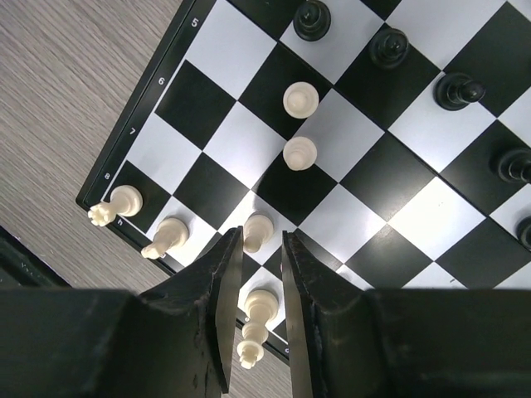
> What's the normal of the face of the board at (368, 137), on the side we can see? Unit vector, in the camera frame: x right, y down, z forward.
(-0.19, 0.32, -0.93)
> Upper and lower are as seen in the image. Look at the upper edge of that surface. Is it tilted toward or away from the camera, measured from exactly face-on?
Toward
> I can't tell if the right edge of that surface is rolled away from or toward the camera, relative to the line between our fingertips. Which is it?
Toward
